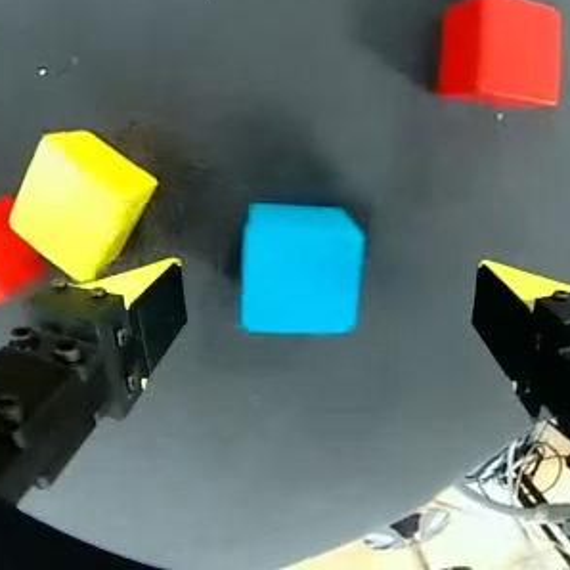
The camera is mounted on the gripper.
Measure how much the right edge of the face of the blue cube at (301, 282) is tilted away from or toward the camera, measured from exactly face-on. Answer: Away from the camera by 6°.
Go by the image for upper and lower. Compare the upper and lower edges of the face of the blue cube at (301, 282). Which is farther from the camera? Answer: The lower edge.
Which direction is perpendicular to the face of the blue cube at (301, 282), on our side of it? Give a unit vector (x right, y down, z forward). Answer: [0.05, 0.38, -0.92]
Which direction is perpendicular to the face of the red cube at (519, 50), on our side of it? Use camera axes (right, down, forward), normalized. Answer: [0.04, 0.39, -0.92]
